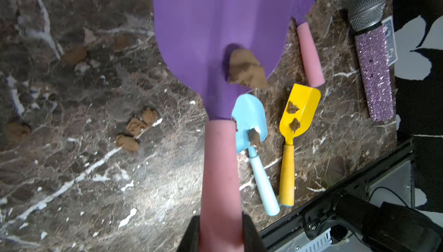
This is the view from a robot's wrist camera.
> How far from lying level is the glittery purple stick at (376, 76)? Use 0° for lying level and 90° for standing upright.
2°
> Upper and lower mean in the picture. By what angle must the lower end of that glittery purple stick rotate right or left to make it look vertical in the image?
turn it left by 9°
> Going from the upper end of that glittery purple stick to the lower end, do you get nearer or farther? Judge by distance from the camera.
farther
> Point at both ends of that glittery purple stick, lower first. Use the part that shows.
(383, 120) and (369, 30)
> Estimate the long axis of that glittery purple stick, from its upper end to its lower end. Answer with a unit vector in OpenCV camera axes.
x=0.46, y=0.85, z=0.27
